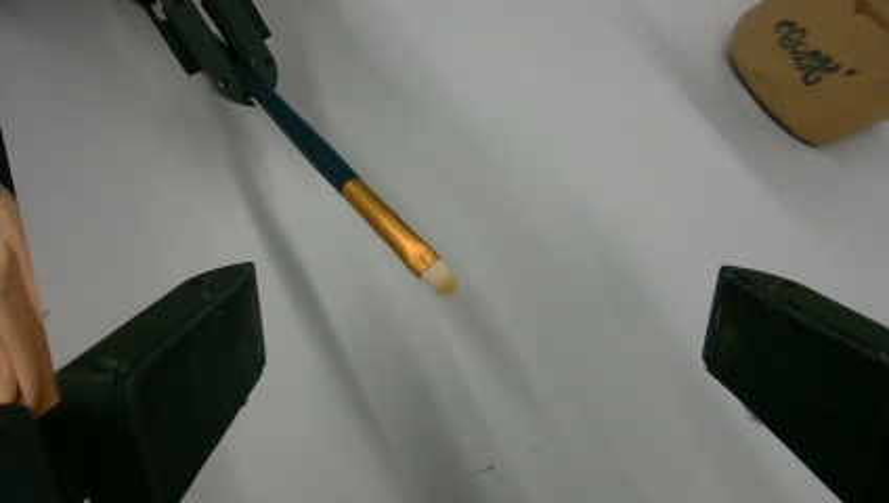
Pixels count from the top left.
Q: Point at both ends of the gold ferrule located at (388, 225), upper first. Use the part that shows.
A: (346, 183) and (429, 266)
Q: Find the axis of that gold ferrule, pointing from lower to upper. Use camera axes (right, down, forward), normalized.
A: x=-0.64, y=-0.62, z=0.44
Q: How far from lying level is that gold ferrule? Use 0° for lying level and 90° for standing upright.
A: 13°
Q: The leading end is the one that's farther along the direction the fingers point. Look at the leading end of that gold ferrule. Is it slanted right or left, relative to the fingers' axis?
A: left
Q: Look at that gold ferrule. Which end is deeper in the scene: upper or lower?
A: upper
